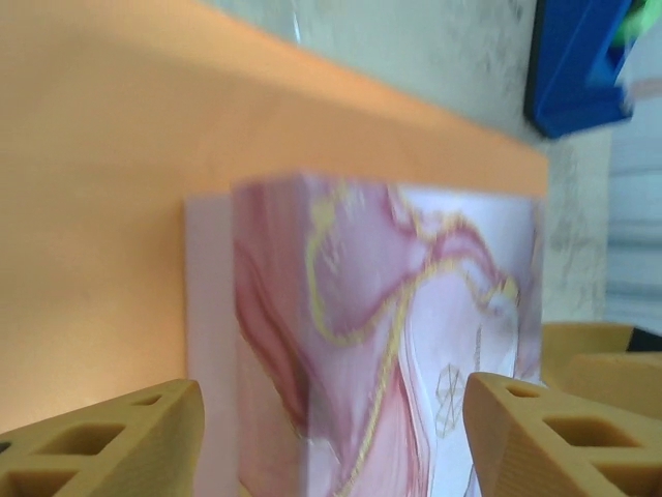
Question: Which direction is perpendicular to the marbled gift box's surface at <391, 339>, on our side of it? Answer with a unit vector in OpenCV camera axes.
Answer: (0.68, 0.06, -0.73)

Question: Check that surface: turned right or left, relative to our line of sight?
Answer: right

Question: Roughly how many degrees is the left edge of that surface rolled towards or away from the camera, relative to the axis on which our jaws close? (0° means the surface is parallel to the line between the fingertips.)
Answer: towards by 43 degrees

